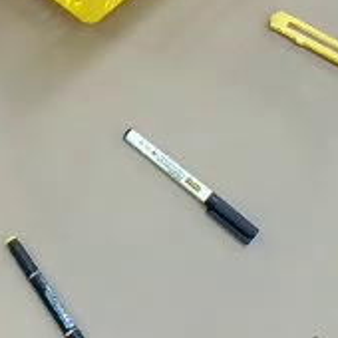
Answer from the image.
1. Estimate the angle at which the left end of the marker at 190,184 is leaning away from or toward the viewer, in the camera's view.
away by 6°
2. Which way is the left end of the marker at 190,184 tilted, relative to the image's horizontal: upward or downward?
up
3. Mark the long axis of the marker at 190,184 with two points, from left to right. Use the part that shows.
126,131 and 254,237
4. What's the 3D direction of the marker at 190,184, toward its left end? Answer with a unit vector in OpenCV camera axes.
x=-0.77, y=-0.63, z=0.13
